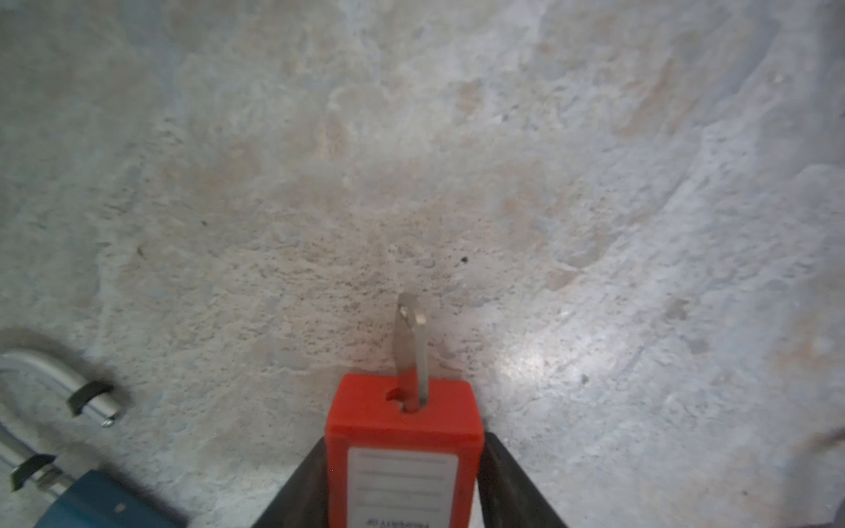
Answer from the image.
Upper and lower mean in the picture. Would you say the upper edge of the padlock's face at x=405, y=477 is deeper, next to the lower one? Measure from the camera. nope
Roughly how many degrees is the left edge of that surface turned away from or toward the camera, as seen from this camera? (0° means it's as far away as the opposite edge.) 1 degree toward
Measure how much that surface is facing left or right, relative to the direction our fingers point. 0 degrees
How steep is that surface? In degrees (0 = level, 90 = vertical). 4 degrees
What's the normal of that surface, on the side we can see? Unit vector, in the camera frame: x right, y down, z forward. (0.06, 0.17, -0.98)
